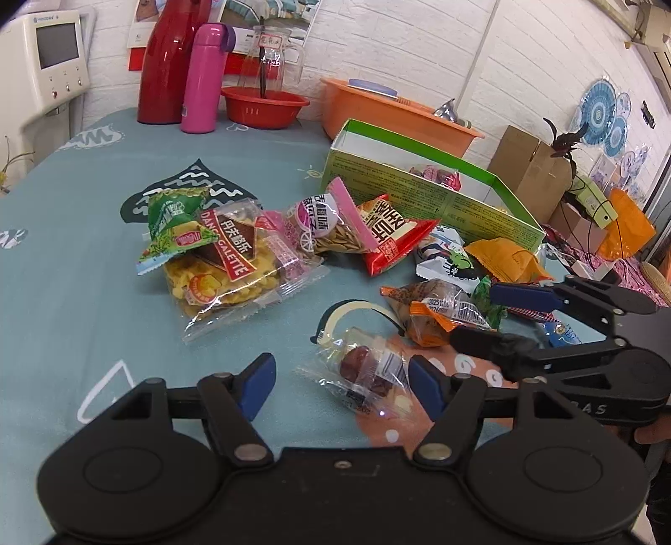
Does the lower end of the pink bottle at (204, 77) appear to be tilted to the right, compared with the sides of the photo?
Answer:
No.
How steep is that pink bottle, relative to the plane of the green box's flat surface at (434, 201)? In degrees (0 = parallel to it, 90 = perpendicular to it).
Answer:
0 degrees.
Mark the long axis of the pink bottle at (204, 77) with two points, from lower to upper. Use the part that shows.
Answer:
(195, 133) and (216, 23)
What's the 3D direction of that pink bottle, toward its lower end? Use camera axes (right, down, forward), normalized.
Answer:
x=-0.28, y=0.74, z=0.62
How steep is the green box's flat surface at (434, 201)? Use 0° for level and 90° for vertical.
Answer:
90 degrees.
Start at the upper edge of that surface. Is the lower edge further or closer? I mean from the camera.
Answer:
Further.
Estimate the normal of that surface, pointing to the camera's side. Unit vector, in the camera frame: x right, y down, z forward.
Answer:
x=-0.13, y=0.60, z=-0.79
